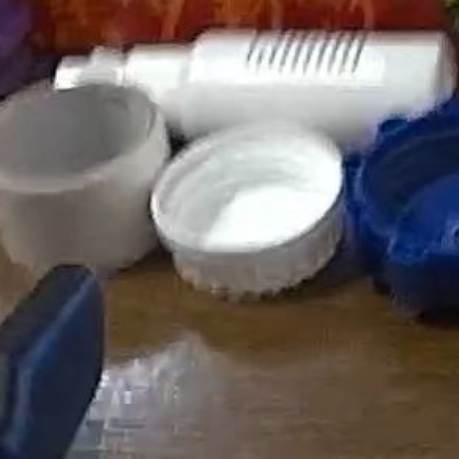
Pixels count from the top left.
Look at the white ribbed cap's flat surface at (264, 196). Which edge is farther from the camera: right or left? The left edge.
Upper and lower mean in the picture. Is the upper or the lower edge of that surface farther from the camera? The upper edge.
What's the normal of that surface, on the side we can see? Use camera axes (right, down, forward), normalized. (-0.23, -0.68, -0.70)
